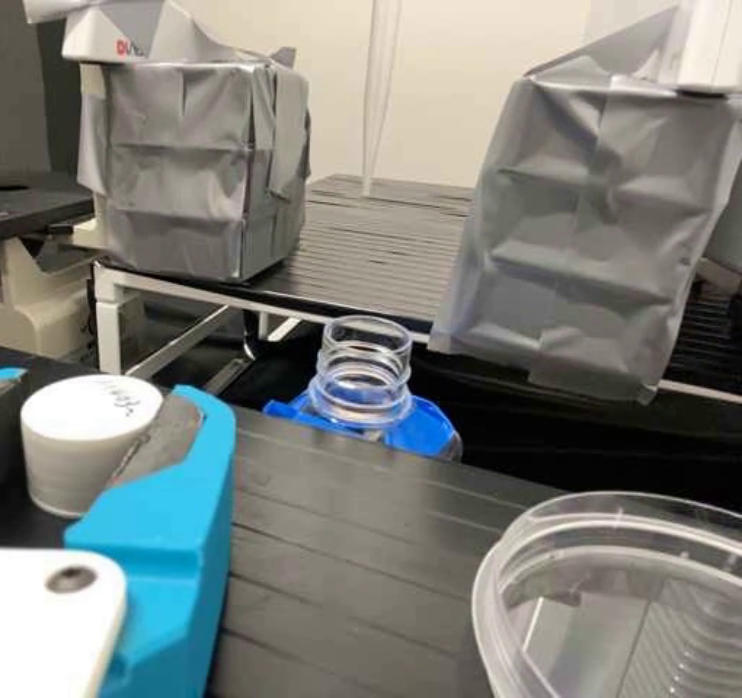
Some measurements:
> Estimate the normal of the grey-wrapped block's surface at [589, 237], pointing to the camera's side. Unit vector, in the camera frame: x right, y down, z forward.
[-0.26, 0.37, -0.89]
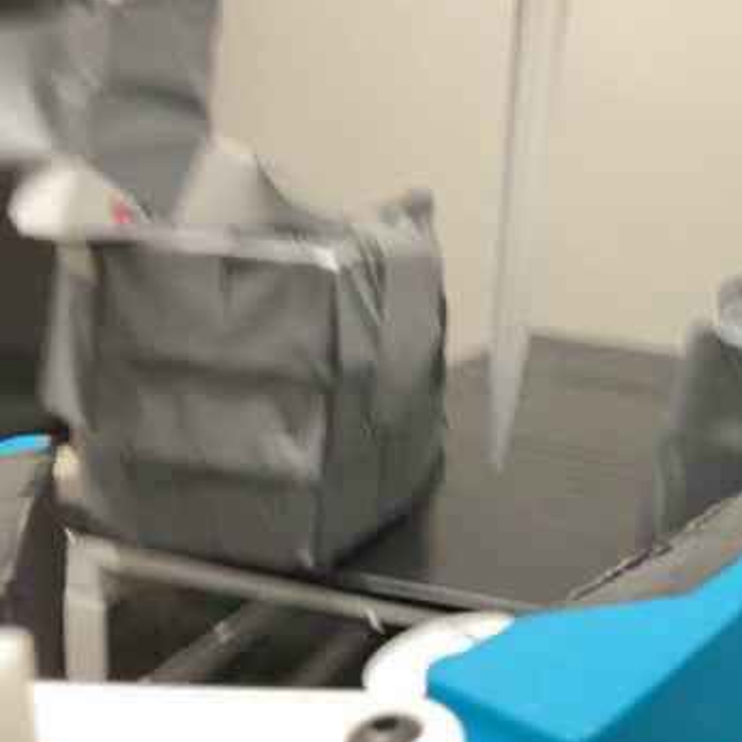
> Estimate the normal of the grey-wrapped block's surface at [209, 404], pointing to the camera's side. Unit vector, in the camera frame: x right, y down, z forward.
[-0.46, 0.13, -0.88]
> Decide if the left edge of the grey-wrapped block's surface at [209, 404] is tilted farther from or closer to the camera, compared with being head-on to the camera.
Farther from the camera
